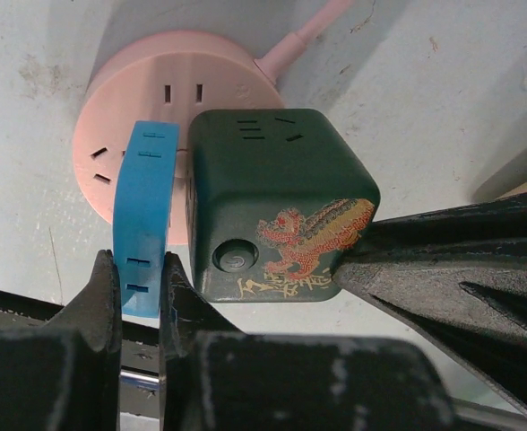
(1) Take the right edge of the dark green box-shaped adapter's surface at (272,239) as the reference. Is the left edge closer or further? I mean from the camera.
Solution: Closer
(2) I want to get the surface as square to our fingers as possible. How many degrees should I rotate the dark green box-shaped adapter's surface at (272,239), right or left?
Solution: 0 deg
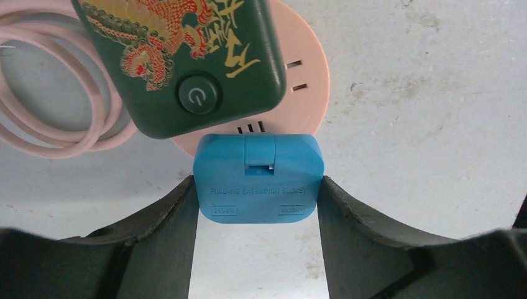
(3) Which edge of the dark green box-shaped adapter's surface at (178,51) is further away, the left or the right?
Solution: Left
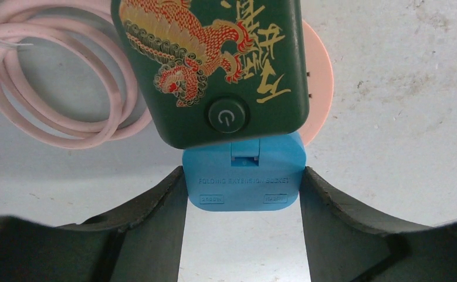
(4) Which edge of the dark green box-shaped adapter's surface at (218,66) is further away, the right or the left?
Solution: Left
